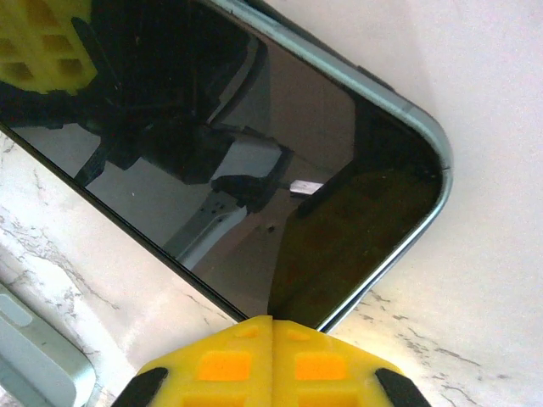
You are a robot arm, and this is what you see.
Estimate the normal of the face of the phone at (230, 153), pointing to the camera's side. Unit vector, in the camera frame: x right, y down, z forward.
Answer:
(-0.39, 0.33, -0.86)
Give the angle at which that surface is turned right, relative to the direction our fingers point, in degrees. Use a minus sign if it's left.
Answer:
-23
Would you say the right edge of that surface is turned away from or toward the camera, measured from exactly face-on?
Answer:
toward
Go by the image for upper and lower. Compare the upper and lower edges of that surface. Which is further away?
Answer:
lower
